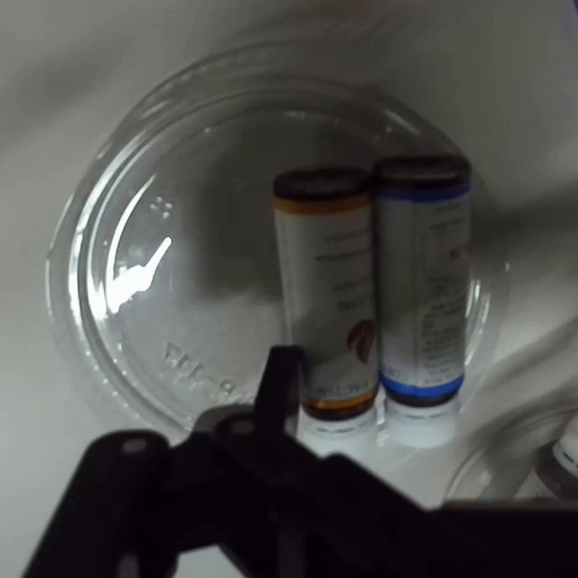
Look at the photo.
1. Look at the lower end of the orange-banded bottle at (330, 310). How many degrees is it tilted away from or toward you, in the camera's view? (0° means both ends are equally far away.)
away by 25 degrees
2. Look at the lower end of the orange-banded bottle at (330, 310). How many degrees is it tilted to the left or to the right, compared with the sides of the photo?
right by 6 degrees
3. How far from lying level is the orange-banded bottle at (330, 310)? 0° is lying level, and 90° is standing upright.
1 degree
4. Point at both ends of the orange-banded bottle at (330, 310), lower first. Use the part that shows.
(345, 453) and (315, 167)
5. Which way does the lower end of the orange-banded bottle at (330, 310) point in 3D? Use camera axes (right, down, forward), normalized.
(0.12, 0.92, 0.36)
